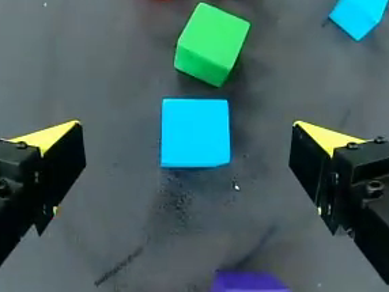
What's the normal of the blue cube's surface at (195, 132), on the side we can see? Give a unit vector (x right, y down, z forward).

(0.09, -0.10, -0.99)

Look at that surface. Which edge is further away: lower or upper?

Upper

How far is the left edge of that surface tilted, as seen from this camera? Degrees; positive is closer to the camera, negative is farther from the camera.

5

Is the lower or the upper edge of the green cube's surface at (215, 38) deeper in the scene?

Upper

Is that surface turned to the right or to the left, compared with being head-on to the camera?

Right

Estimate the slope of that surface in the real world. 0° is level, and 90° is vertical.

1 degree

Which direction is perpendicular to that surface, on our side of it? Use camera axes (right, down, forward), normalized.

(0.12, -0.13, -0.99)

